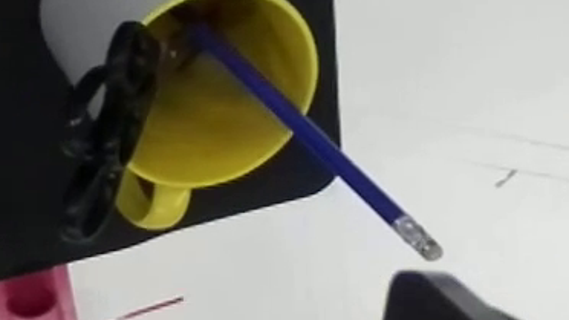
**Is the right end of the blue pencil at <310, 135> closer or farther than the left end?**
Closer.

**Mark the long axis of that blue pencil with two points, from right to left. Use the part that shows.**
<438, 258> and <192, 21>

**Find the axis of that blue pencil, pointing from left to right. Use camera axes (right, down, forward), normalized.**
x=0.66, y=0.70, z=-0.26

